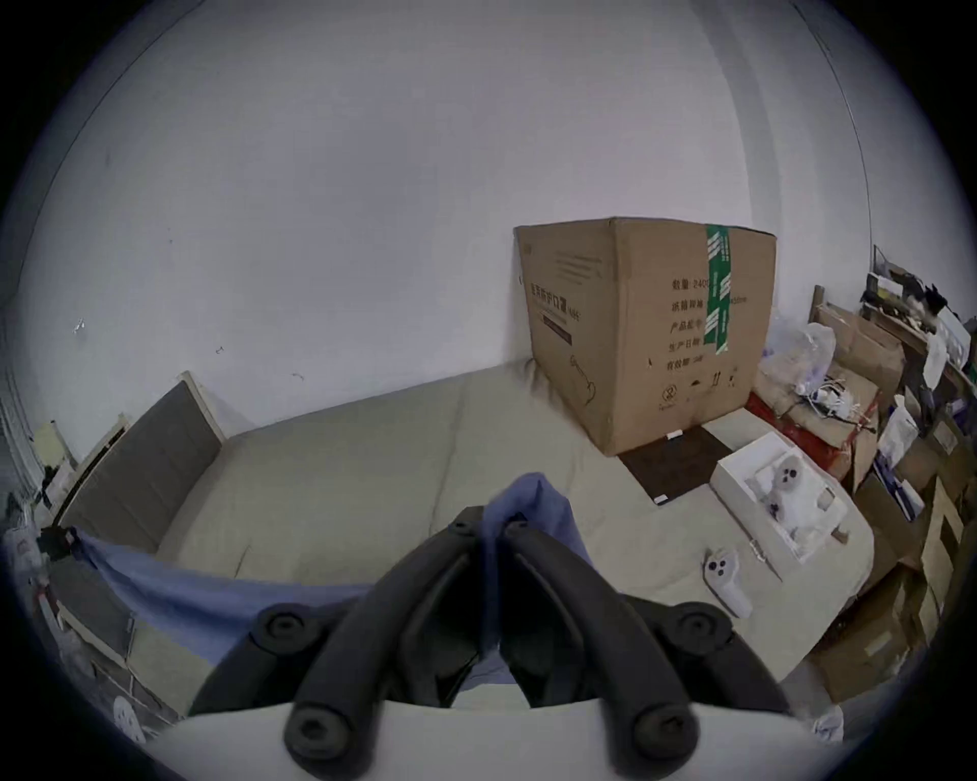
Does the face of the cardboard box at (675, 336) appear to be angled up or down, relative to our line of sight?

Down

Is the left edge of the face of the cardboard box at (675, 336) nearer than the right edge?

Yes

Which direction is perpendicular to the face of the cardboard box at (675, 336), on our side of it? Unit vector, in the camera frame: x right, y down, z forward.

x=0.13, y=0.48, z=-0.87

